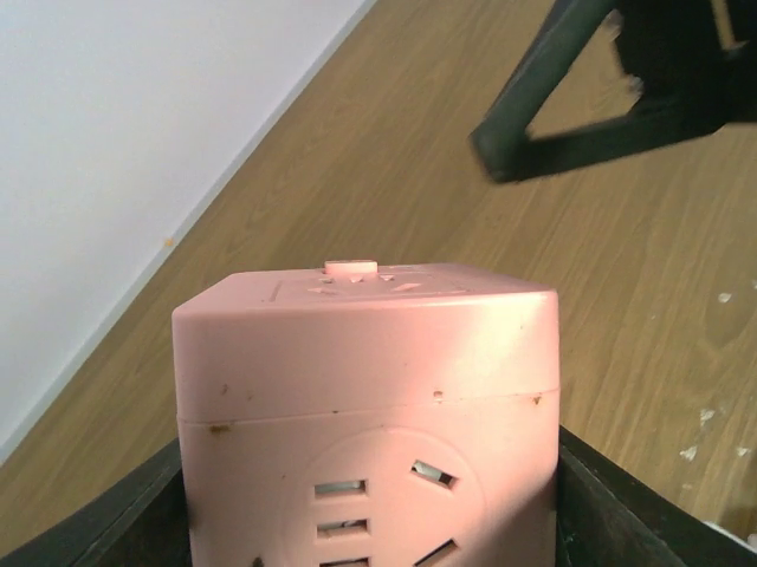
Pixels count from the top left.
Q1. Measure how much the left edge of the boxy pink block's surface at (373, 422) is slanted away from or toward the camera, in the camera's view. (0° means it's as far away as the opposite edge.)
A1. 8° toward

